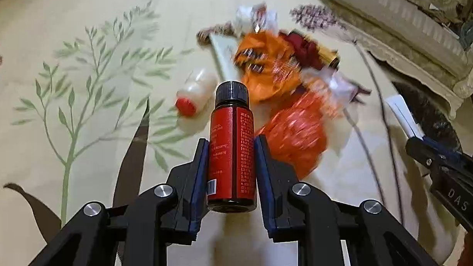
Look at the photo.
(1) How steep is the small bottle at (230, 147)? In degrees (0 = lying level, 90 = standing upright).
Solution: 4°
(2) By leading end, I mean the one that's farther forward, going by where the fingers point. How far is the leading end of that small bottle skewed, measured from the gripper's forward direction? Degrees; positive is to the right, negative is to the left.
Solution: 2
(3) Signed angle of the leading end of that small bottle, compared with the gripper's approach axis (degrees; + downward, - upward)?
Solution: -33
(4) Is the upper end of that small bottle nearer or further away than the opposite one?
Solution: Further away
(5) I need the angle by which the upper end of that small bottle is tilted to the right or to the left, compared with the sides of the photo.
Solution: 2° right
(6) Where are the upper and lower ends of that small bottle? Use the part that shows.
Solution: (232, 81) and (228, 212)
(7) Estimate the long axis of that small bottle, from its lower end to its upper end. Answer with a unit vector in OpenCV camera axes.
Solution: (0.01, -0.86, 0.50)
